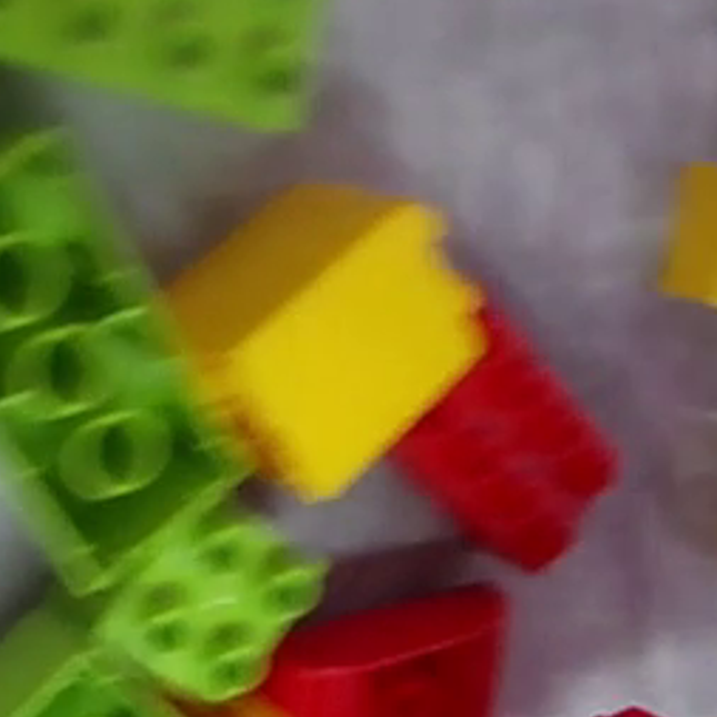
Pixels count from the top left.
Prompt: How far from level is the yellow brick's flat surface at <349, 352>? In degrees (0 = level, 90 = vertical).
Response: 1 deg

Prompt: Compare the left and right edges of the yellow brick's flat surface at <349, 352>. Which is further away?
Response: right

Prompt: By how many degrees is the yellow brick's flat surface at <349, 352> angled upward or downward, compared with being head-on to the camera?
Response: down by 15 deg

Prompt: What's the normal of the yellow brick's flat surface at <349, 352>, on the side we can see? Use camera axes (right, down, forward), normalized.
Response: (0.60, 0.22, -0.77)

